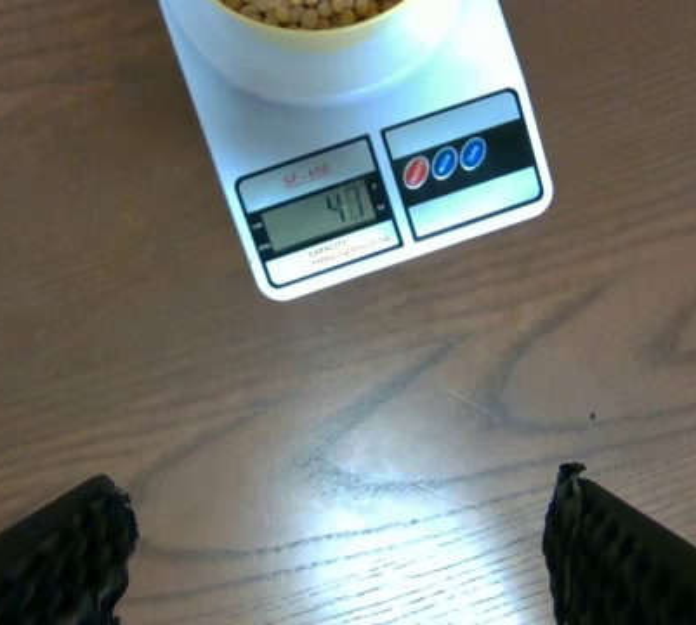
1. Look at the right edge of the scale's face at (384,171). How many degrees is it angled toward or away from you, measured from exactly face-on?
7° away from me
